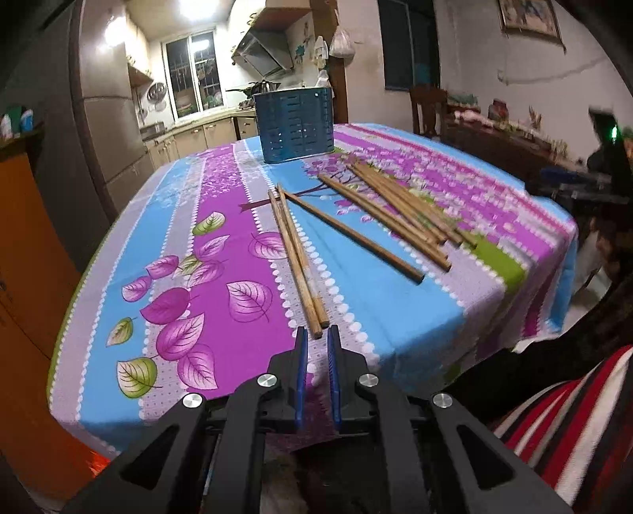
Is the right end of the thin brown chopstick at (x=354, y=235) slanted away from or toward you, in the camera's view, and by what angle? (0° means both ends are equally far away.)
Toward by 41°.

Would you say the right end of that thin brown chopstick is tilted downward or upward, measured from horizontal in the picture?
Down.

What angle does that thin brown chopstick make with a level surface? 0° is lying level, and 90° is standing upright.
0°.

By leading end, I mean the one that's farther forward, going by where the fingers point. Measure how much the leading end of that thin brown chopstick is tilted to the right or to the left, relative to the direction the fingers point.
Left by 38°.

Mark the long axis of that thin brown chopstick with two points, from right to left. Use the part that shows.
(x=422, y=280) and (x=284, y=193)

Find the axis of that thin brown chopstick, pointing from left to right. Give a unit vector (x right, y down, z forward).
[0.59, 0.48, -0.65]

